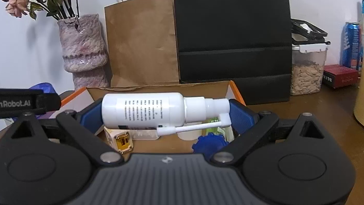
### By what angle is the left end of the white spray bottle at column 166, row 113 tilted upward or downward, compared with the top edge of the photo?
up by 2°

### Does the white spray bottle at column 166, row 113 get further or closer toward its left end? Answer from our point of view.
closer

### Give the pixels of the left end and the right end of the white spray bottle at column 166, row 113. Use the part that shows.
column 100, row 109 and column 231, row 113

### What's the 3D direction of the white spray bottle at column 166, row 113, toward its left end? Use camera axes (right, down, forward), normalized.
x=-0.97, y=-0.03, z=-0.26

